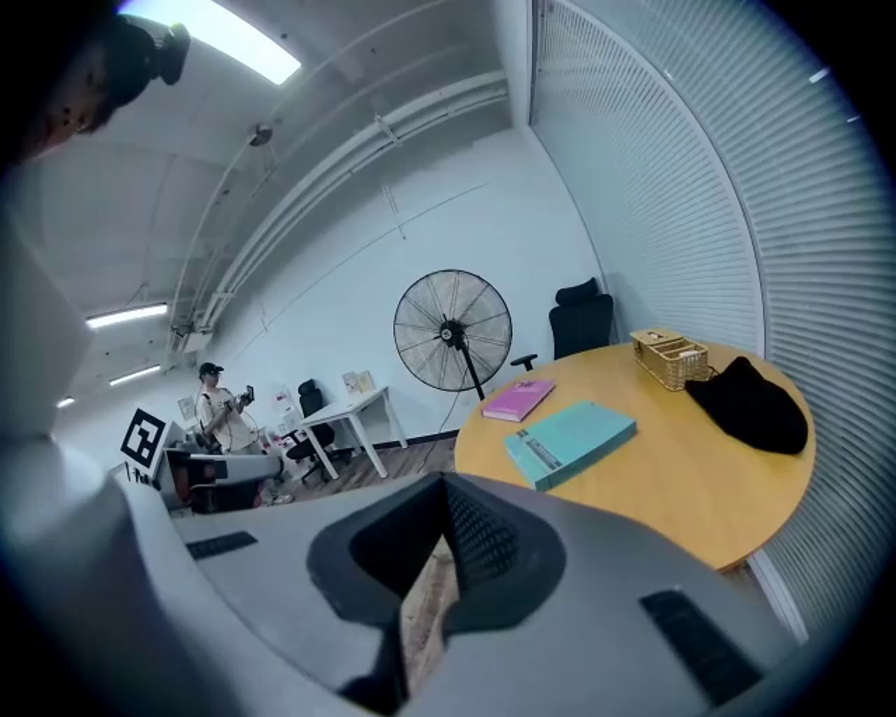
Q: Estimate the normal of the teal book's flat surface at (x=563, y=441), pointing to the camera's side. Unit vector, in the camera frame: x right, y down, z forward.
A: x=-0.37, y=-0.91, z=-0.16
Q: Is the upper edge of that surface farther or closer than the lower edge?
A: Farther.
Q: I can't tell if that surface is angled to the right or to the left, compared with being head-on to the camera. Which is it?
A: Left.
